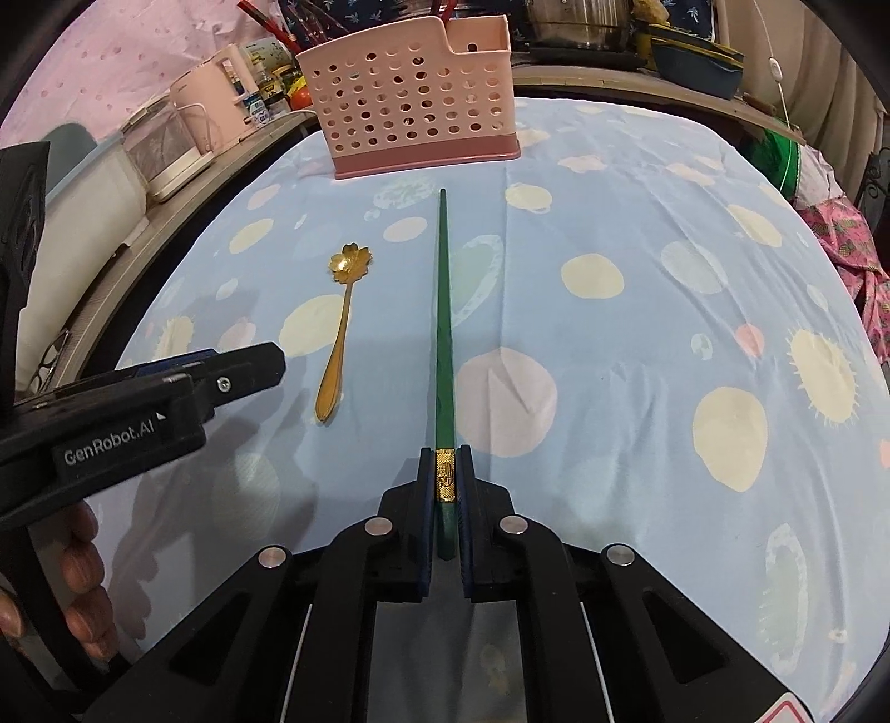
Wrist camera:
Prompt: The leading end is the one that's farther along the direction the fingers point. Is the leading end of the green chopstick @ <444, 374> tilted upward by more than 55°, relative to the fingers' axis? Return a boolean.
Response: False

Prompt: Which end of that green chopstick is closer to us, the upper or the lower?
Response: The lower end

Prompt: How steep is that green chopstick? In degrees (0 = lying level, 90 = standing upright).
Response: 3°

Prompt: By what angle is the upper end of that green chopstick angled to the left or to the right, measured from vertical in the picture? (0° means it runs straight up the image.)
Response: To the left by 1°

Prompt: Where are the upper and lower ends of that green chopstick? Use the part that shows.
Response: <442, 188> and <447, 560>

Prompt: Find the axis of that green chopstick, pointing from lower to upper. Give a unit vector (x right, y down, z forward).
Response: [-0.01, -0.79, 0.61]

